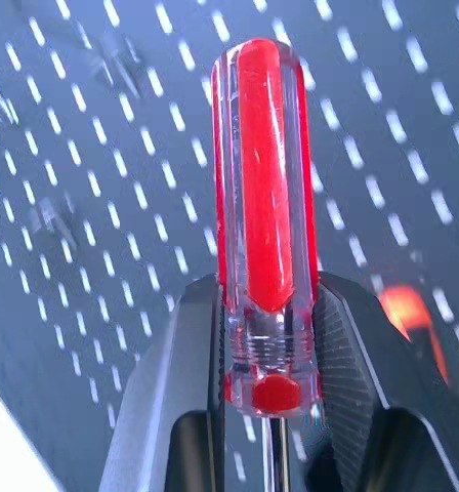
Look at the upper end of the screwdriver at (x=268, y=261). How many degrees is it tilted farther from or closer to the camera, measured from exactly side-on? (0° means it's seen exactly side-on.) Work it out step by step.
Ends: upper (x=258, y=38); lower (x=277, y=491)
Axis, lower to upper (right, down, forward): x=-0.04, y=-1.00, z=0.05
Result: Farther from the camera by 1°.
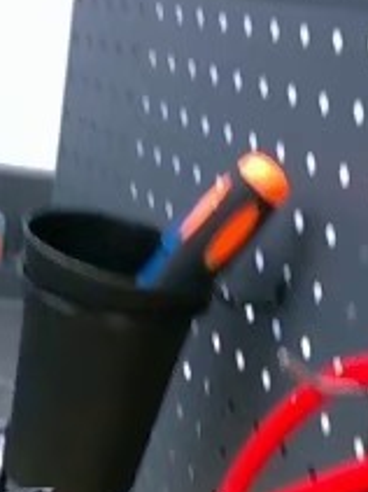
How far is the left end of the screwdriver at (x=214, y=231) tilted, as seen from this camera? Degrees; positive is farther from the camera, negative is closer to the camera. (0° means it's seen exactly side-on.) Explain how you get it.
Ends: left (x=149, y=294); right (x=280, y=167)
Axis, right to left (right, down, forward): x=-0.69, y=0.67, z=0.27
Result: 14
